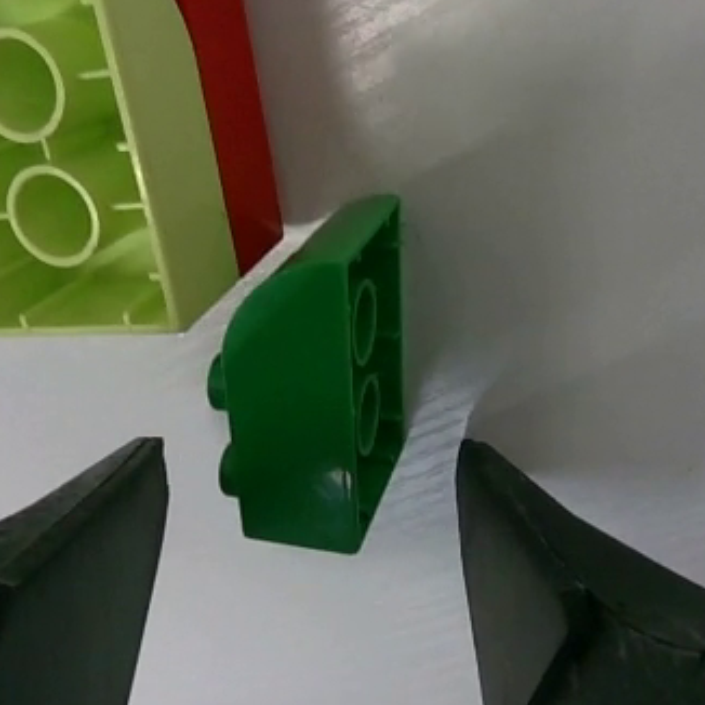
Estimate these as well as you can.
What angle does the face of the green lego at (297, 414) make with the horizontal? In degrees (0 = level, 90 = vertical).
1°

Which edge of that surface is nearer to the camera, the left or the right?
Right

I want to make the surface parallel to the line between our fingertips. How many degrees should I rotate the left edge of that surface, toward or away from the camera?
Turn it toward the camera by 15°

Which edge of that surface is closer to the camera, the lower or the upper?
Upper

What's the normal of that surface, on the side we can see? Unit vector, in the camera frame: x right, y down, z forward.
[-0.26, 0.44, -0.86]

